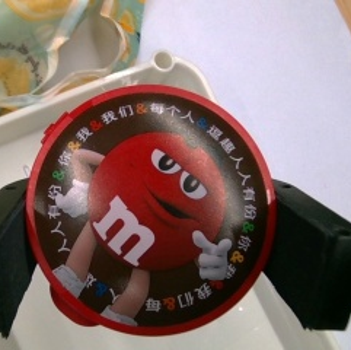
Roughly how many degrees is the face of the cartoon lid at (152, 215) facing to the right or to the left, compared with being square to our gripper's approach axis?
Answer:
0 degrees
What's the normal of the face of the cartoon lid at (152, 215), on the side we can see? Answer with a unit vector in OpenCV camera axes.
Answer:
[0.19, -0.04, -0.98]
